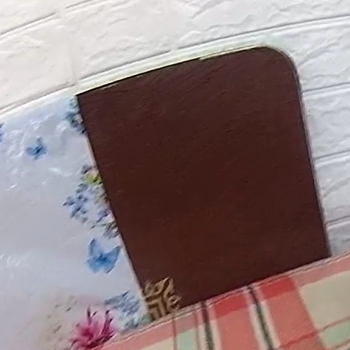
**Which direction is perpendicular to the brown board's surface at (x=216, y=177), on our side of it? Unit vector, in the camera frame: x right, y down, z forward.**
[0.06, 0.13, -0.99]

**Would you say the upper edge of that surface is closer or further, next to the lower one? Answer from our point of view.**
Closer.

